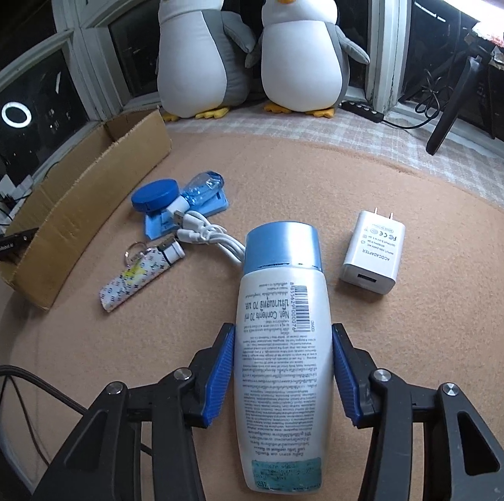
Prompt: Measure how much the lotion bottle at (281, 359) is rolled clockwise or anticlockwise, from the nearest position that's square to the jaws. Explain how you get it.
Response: Ends: upper (283, 221); lower (279, 494)
Axis, lower to upper (right, down, forward): x=0.07, y=-0.89, z=0.46
Fingers: x=0.12, y=-0.19, z=0.97
Result: clockwise by 1°

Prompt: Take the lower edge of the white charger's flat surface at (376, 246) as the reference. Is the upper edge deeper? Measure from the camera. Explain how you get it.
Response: Normal (right, down, forward): x=-0.20, y=-0.56, z=-0.81
Result: yes

